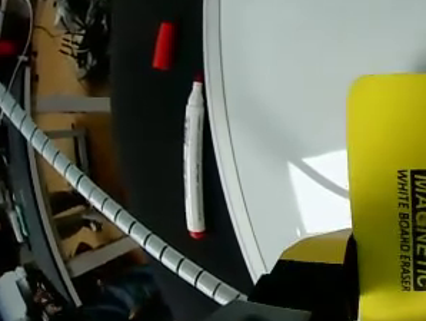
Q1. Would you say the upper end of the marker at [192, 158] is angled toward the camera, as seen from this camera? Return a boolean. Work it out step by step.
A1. Ends: upper [198, 77]; lower [197, 238]
Axis, lower to upper (right, down, forward): x=0.05, y=-0.97, z=-0.24
Result: True

